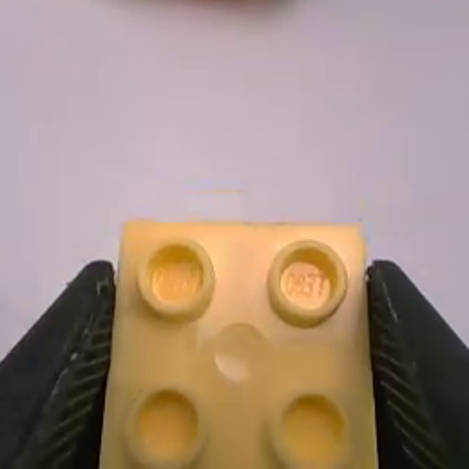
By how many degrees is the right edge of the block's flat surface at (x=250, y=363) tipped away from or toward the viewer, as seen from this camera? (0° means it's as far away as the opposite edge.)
away from the viewer by 2 degrees

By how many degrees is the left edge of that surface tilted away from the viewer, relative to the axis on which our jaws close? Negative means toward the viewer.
-1

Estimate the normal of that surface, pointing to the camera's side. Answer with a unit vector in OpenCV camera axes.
[0.01, -0.23, -0.97]

